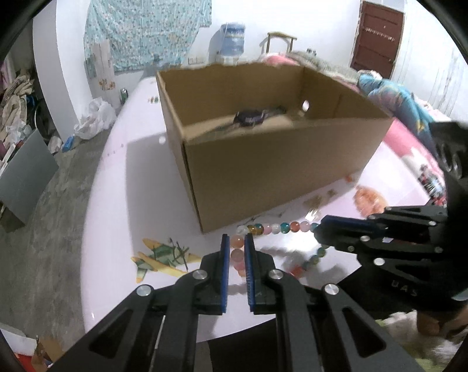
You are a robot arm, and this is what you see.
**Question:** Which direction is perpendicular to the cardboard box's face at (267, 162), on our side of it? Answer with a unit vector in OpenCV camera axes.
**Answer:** (0.40, 0.73, -0.56)

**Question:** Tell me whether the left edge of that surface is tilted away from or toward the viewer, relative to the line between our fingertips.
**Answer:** toward

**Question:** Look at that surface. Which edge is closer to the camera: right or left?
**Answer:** left

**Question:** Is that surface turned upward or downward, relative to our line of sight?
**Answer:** down

